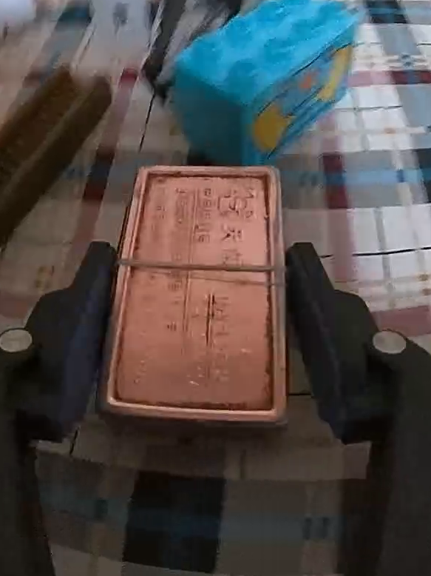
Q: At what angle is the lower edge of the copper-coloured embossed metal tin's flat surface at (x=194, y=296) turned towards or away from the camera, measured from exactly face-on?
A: Towards by 21°
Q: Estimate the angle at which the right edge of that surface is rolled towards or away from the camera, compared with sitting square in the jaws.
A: Towards by 5°
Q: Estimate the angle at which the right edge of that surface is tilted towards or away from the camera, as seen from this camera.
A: Towards by 5°
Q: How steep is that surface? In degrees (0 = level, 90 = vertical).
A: 4°
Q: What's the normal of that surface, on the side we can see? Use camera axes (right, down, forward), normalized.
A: [-0.04, -0.38, -0.93]
